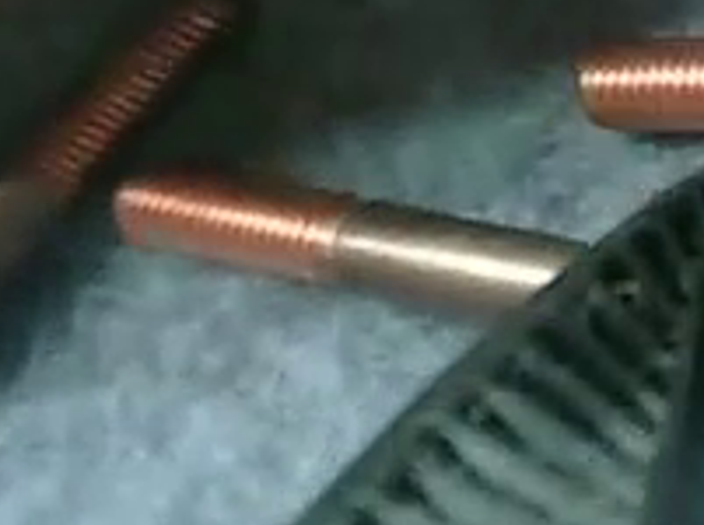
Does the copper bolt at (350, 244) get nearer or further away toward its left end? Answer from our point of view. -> further away
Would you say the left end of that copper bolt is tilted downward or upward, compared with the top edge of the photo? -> up
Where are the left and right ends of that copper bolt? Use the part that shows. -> (114, 197) and (567, 286)
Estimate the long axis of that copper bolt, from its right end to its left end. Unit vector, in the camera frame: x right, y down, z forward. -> [-0.79, -0.20, 0.58]
